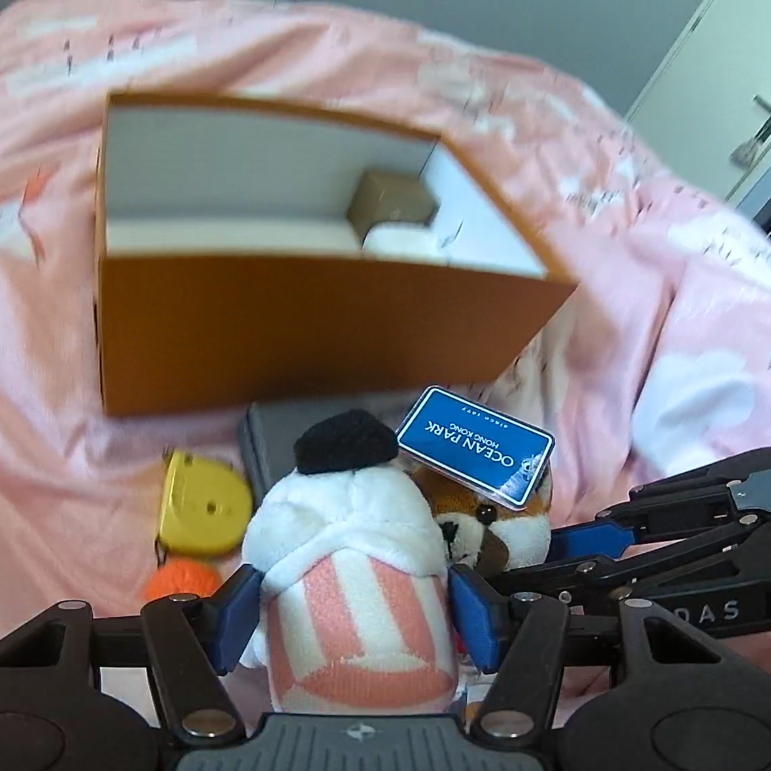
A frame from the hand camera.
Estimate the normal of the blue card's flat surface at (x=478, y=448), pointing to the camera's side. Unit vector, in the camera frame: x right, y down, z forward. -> (-0.09, -0.63, -0.78)
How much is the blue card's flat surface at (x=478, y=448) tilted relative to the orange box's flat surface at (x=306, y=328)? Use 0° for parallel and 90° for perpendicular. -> 83°.
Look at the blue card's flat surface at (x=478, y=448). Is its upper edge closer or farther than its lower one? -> Farther.
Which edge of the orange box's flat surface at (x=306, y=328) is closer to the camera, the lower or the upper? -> Upper.
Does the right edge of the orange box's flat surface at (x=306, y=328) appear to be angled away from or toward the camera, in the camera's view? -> Away.
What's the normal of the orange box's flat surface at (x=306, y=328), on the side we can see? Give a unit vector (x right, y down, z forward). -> (0.37, 0.77, -0.51)
